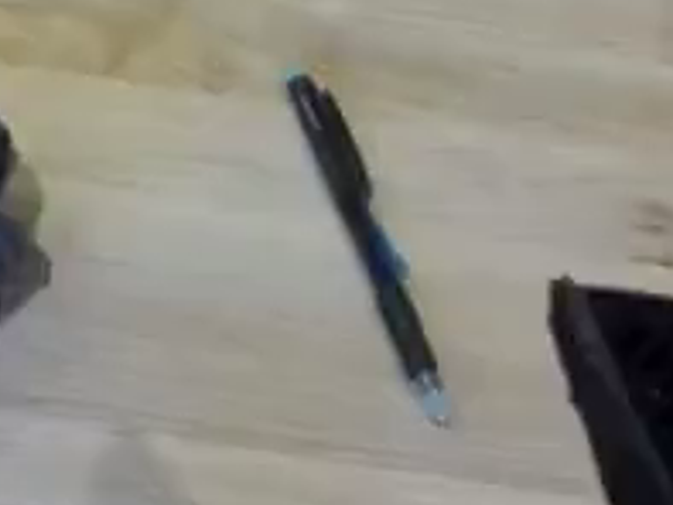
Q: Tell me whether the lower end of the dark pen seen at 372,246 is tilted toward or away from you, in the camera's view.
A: Toward.
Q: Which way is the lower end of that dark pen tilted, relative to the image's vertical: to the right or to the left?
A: Right.
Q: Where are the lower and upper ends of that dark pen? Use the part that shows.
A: 443,425 and 303,72
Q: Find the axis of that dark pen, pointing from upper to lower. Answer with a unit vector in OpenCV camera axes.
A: x=0.33, y=0.87, z=-0.36
